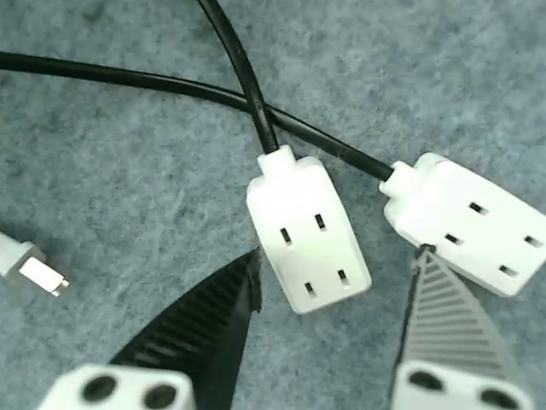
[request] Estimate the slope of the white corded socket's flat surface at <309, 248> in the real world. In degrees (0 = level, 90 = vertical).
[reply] 4°
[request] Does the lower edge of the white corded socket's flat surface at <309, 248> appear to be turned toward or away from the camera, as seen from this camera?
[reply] away
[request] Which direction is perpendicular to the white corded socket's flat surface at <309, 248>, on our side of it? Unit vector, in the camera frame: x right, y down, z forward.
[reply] [-0.01, 0.31, -0.95]
